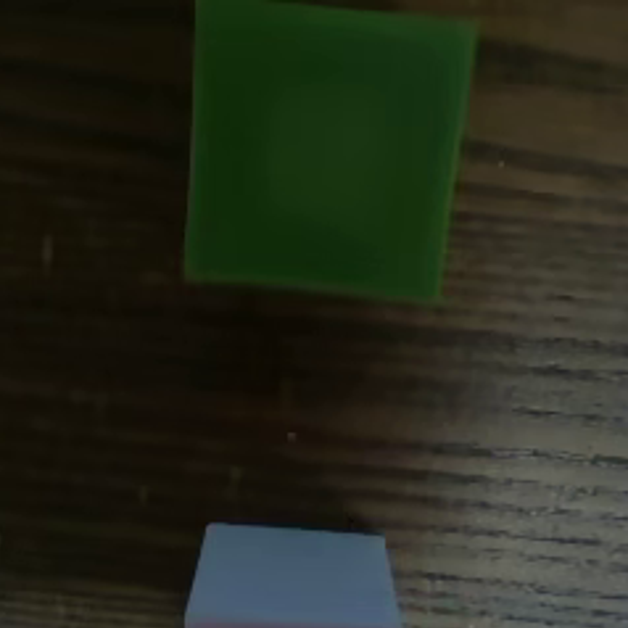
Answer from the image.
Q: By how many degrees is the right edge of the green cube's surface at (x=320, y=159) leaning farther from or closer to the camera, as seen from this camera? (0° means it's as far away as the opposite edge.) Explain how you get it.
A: Normal (right, down, forward): x=0.04, y=0.20, z=-0.98
Result: 3 degrees farther from the camera
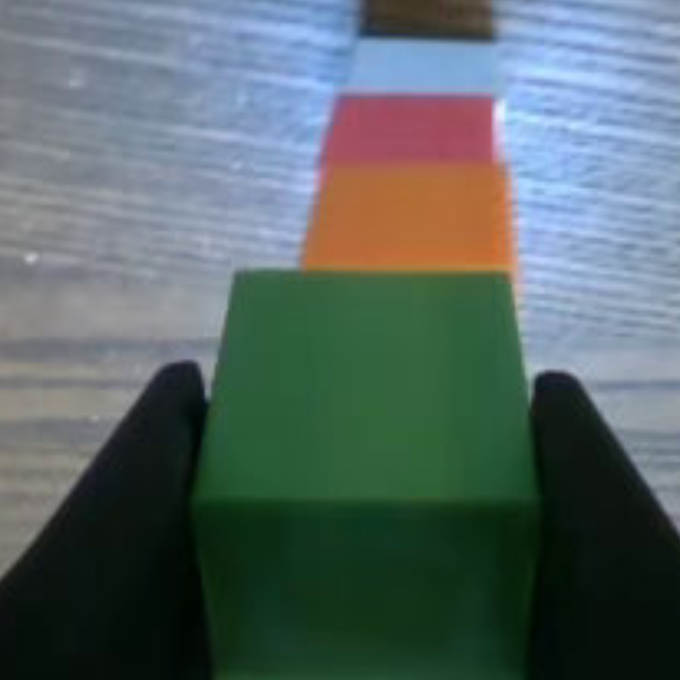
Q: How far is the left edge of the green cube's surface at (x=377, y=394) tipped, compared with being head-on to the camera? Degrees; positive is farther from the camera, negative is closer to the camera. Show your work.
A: Normal (right, down, forward): x=-0.04, y=-0.66, z=-0.75
Result: 1
